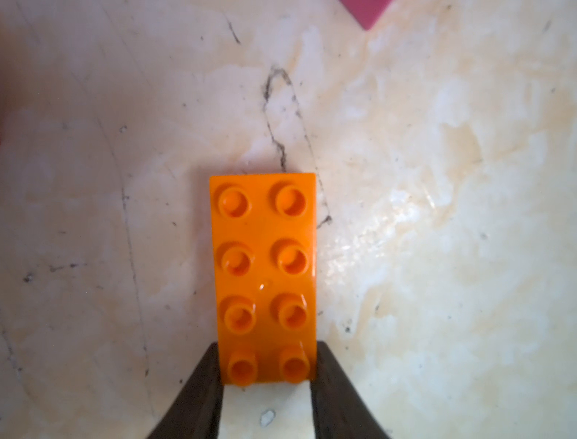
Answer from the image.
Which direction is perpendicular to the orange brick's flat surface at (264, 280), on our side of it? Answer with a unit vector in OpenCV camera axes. [0.11, 0.13, -0.98]
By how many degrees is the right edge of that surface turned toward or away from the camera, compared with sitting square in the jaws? Away by 1°
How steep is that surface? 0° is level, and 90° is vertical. 1°
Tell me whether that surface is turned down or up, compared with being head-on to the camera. Down
